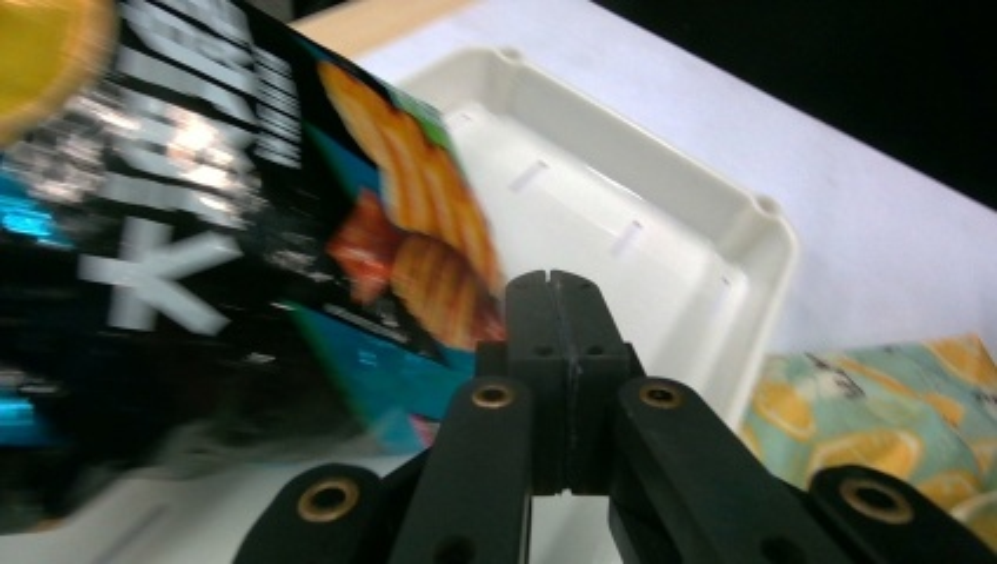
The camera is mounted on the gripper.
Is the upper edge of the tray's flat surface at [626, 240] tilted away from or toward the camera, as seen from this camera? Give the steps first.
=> Normal (right, down, forward): (0.20, -0.57, -0.79)
Result: away
